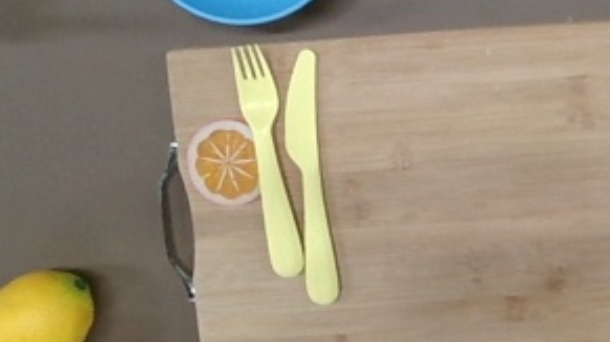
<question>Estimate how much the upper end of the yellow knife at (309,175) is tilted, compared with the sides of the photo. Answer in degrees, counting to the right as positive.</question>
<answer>-7</answer>
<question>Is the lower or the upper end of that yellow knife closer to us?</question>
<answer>upper</answer>
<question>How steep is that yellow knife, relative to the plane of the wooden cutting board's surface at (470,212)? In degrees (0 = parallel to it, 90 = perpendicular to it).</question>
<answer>0°</answer>
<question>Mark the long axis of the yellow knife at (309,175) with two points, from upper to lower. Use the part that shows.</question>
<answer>(294,50) and (325,303)</answer>
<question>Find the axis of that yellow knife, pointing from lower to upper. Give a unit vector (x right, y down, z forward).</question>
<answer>(-0.13, -0.98, -0.17)</answer>
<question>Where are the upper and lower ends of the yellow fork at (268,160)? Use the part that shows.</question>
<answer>(248,45) and (288,277)</answer>
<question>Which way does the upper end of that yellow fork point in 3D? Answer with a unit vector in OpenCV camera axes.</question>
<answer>(-0.17, -0.97, -0.17)</answer>
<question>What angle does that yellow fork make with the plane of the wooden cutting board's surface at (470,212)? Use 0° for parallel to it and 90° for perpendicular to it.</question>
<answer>0°</answer>
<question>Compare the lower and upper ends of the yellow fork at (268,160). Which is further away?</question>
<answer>lower</answer>
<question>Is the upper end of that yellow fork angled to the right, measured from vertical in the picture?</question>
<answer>no</answer>
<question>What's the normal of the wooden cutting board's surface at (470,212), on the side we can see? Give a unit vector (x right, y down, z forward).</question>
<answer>(-0.26, 0.21, -0.94)</answer>
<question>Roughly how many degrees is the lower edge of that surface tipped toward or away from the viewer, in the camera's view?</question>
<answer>away by 15°</answer>
